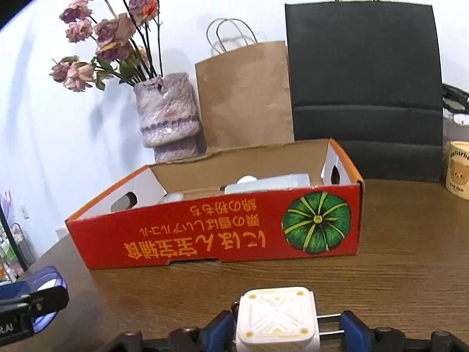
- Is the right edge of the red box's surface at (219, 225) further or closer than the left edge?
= Closer.
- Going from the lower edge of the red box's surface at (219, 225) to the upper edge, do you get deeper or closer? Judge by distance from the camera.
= Closer.
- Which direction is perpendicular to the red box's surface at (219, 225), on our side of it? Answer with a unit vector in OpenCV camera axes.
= [-0.20, 0.35, -0.92]
